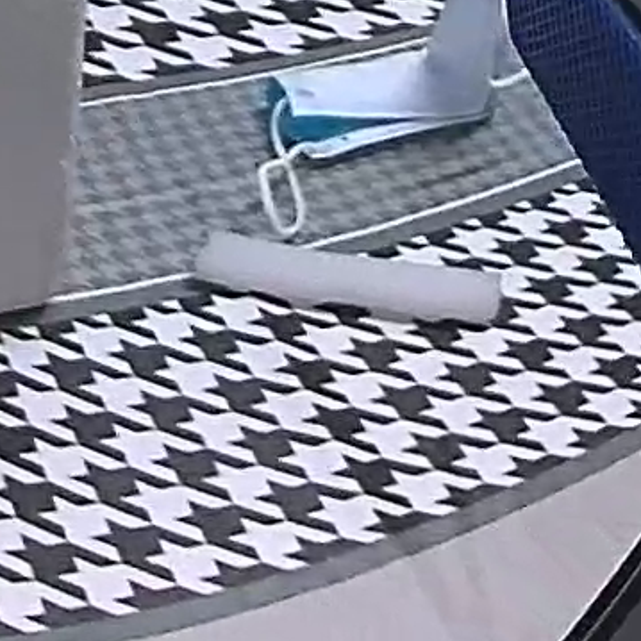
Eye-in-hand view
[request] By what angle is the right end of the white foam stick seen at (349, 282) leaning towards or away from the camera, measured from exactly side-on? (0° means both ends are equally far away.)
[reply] 5 degrees away from the camera
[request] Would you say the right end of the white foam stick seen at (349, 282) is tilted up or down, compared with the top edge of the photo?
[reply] down
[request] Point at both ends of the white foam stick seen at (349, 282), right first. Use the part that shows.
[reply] (502, 299) and (197, 256)
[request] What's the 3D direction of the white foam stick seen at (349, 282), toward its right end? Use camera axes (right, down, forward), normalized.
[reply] x=0.98, y=0.20, z=0.06
